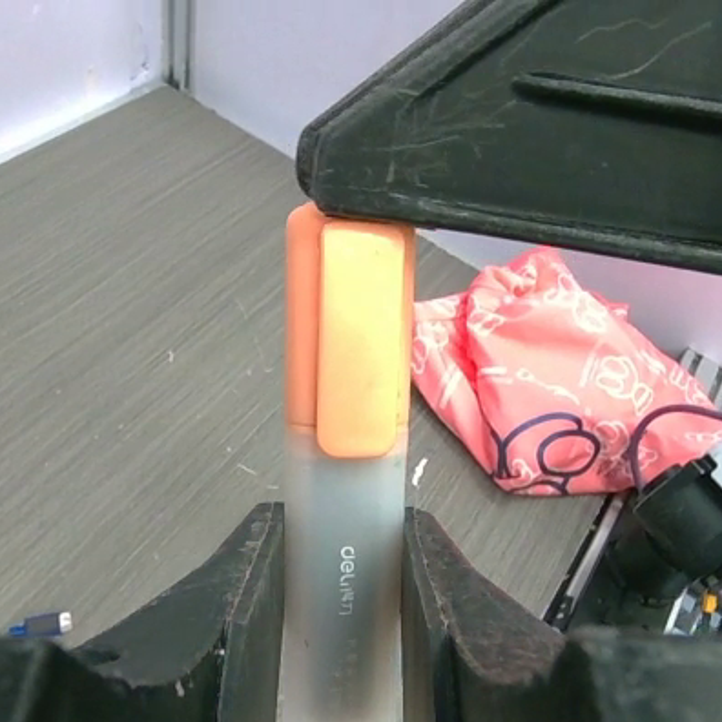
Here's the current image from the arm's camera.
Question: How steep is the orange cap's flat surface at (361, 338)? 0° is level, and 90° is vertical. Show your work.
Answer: Normal (right, down, forward): x=0.20, y=0.10, z=-0.97
Up: x=0.21, y=-0.65, z=-0.73
Result: 47°

